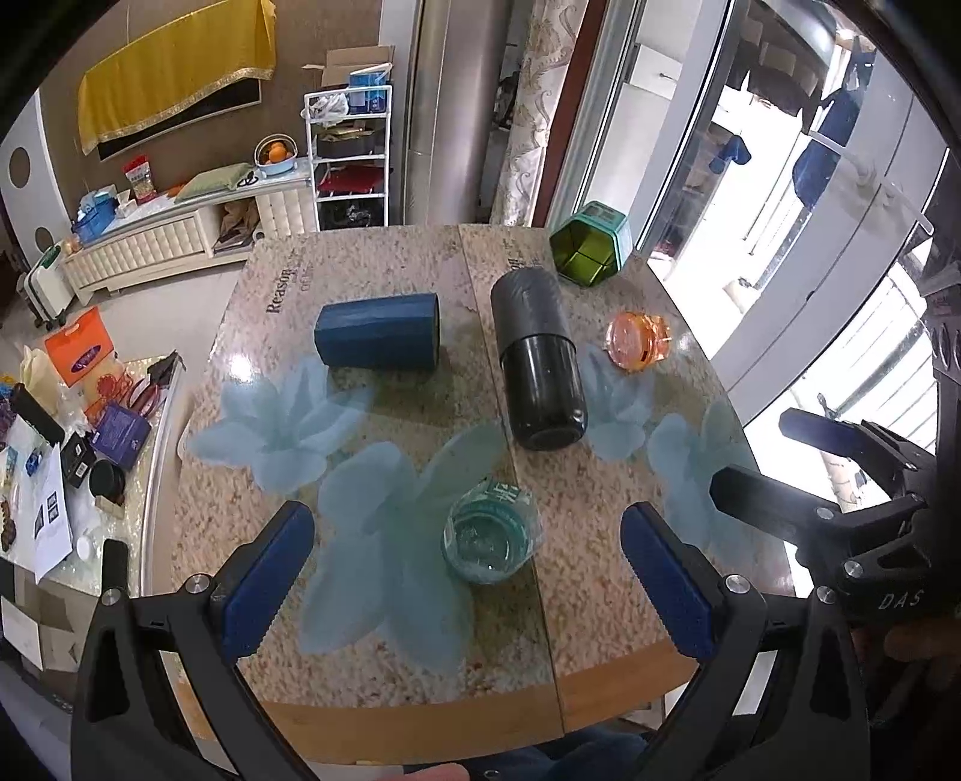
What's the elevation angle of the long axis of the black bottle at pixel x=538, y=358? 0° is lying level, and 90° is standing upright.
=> 8 degrees
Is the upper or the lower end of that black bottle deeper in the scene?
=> the upper end
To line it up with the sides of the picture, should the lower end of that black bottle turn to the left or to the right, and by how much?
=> turn it to the left by 11 degrees
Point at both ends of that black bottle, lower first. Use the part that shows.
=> x=554, y=449 and x=519, y=268
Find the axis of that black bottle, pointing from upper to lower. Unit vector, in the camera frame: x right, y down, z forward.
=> x=0.09, y=0.90, z=-0.43
